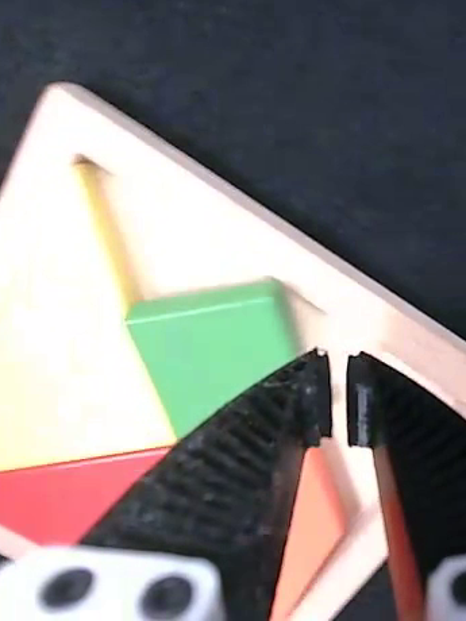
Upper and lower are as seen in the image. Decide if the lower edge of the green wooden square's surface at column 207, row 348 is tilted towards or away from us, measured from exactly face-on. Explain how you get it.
Normal (right, down, forward): (-0.23, 0.38, -0.90)
Result: Away.
